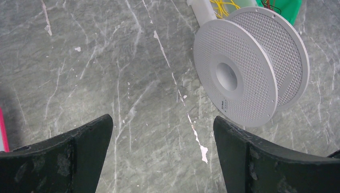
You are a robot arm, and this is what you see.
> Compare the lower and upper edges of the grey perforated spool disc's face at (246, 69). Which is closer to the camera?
Upper.
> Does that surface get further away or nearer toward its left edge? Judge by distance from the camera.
Further away.
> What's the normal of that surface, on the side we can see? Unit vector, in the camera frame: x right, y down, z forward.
(-0.86, 0.44, -0.24)
